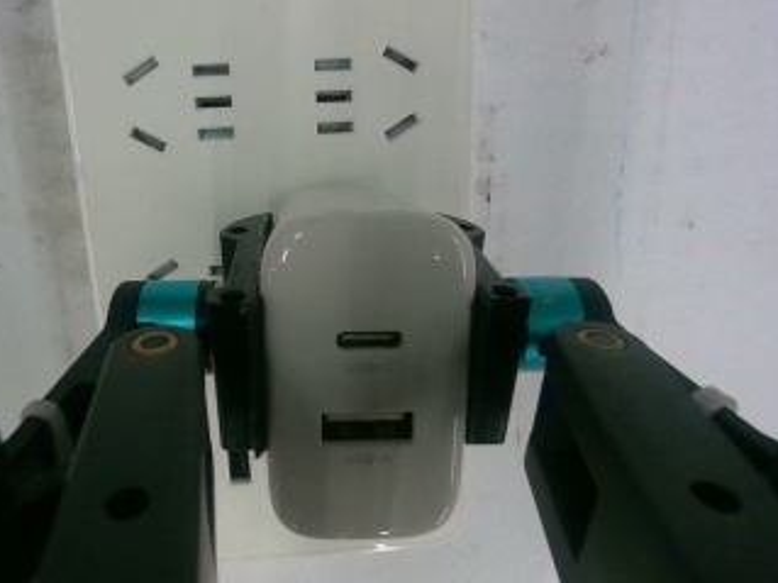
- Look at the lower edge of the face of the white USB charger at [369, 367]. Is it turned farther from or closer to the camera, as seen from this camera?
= farther
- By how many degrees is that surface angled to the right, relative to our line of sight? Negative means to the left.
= 7
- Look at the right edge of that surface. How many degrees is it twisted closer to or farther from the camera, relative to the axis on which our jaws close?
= 0 deg
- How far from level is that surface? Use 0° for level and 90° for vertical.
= 4 deg
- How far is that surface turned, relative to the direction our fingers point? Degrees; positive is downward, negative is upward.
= -2
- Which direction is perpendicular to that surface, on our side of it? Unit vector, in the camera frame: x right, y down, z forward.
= [0.15, 0.27, -0.95]
